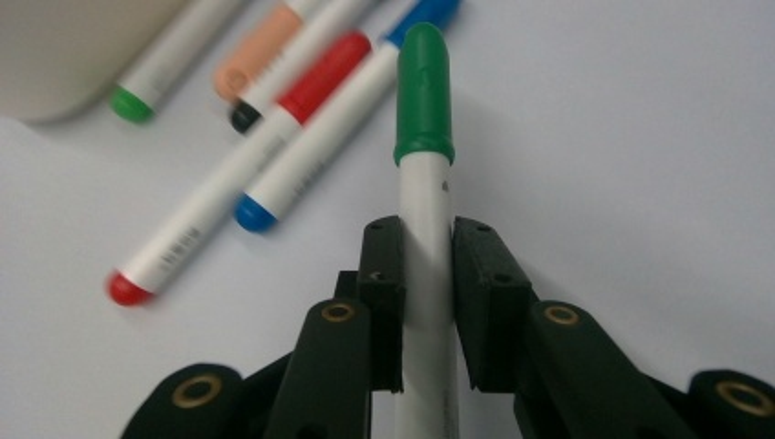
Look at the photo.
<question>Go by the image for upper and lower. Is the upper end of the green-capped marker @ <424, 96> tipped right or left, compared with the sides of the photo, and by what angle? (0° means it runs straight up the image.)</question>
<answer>right by 1 deg</answer>
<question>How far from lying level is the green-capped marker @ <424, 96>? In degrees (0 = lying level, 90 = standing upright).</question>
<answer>0 deg</answer>
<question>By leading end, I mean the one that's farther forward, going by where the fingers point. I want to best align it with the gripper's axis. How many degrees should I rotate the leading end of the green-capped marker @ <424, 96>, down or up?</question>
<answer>turn it down by 53 deg</answer>
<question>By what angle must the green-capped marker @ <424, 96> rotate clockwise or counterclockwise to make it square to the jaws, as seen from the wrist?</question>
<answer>turn it counterclockwise by 3 deg</answer>
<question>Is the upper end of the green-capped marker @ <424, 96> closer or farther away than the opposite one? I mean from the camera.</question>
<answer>farther away</answer>
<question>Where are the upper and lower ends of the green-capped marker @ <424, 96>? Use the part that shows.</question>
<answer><425, 22> and <423, 164></answer>
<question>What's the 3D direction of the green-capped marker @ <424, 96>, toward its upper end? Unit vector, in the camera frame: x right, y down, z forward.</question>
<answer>x=0.04, y=-0.94, z=0.33</answer>
